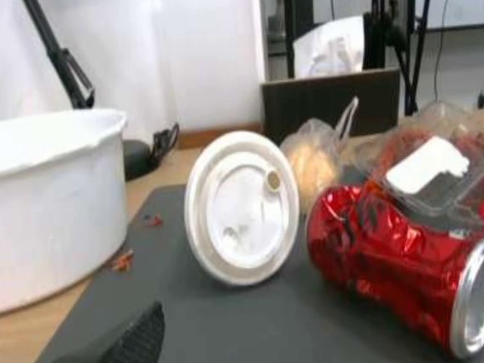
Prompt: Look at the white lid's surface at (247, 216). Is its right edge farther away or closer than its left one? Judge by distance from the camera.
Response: Farther away

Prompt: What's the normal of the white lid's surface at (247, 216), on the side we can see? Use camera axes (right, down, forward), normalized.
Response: (0.16, -0.03, -0.99)

